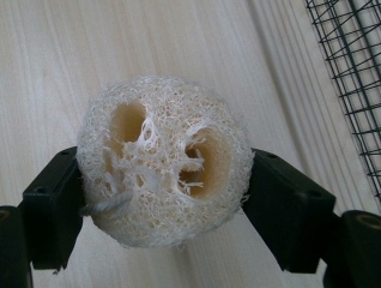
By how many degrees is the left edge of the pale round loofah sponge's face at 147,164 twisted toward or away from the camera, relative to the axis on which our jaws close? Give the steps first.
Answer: Normal (right, down, forward): [0.17, -0.11, -0.98]
Line between the fingertips: [0.98, 0.01, 0.20]
Result: 2 deg away from the camera.
